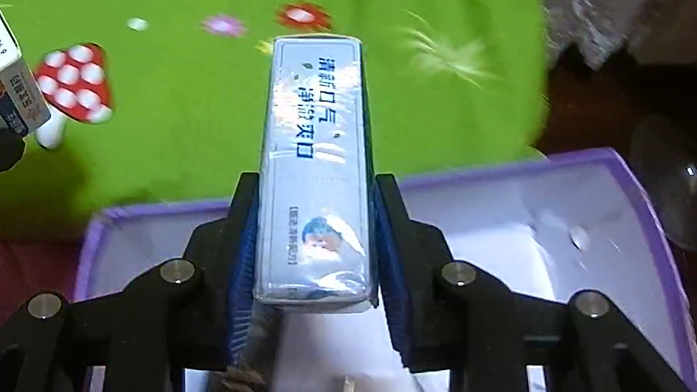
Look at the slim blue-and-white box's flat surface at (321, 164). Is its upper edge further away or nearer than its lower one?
further away
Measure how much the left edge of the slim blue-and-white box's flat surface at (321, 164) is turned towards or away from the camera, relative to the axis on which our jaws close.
towards by 1 deg
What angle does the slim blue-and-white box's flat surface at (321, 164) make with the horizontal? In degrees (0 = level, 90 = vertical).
7 deg
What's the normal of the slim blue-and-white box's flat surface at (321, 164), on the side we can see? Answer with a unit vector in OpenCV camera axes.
[0.09, -0.28, -0.95]
